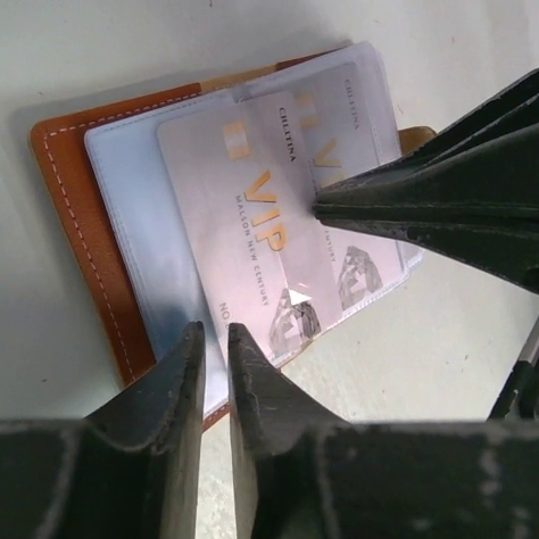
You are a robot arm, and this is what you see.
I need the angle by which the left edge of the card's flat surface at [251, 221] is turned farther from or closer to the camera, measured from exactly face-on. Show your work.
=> Normal (right, down, forward): x=0.67, y=0.06, z=-0.74
Result: Closer to the camera by 40 degrees.
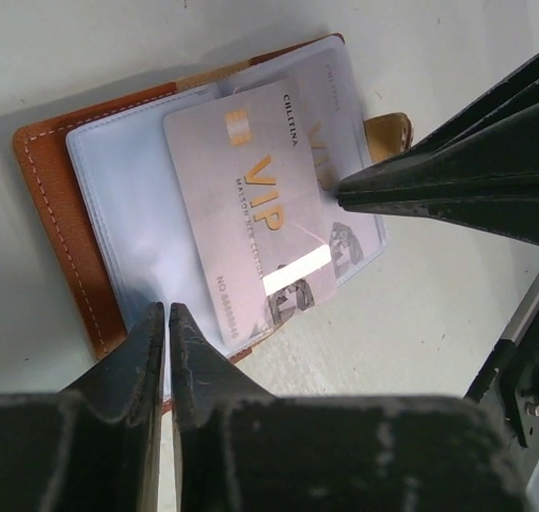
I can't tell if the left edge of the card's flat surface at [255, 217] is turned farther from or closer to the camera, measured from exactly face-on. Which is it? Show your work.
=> Normal (right, down, forward): x=0.65, y=0.13, z=-0.75
Result: Closer to the camera.
